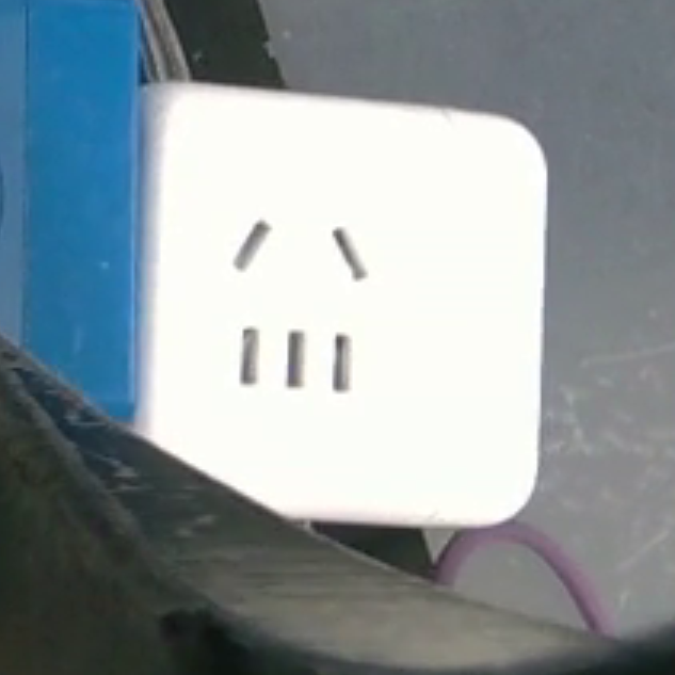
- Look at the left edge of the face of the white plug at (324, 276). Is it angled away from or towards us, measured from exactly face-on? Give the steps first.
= Normal (right, down, forward): (0.49, 0.02, -0.87)
Result: Towards.
